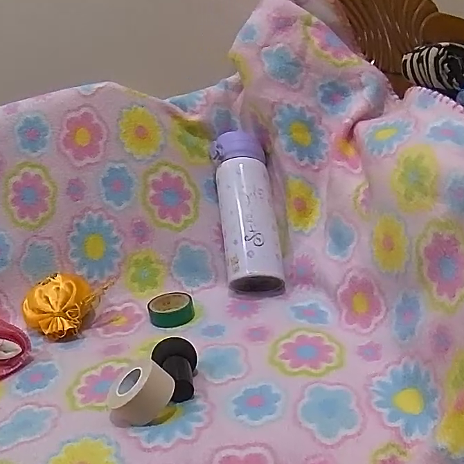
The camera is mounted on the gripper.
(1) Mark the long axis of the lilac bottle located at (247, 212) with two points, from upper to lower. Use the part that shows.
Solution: (232, 131) and (257, 295)
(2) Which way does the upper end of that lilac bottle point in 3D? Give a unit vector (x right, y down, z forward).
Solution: (-0.09, -0.90, 0.44)
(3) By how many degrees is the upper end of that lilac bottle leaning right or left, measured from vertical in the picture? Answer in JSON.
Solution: {"direction": "left", "degrees": 9}
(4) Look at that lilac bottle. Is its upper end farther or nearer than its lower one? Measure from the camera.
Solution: Farther.
